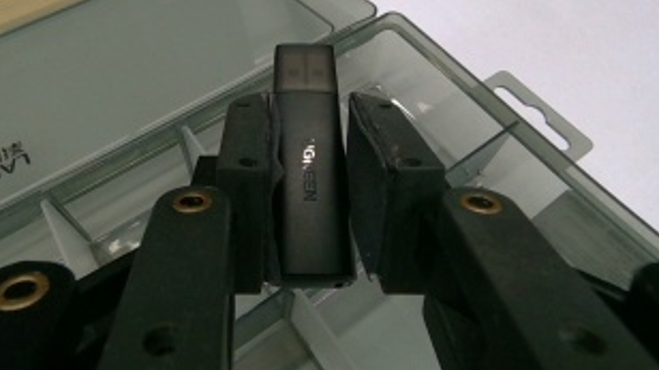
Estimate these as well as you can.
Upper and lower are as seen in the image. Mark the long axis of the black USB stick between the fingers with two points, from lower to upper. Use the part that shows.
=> column 318, row 286 and column 301, row 44
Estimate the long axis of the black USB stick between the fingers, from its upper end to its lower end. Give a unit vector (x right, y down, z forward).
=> (0.08, 0.92, -0.38)
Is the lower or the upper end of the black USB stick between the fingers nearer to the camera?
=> lower
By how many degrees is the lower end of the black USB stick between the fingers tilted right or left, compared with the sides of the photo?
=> right by 4°
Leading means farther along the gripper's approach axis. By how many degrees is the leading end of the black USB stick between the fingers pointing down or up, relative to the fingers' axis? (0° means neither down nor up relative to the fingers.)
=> up by 43°
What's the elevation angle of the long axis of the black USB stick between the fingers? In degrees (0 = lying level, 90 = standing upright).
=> 4°
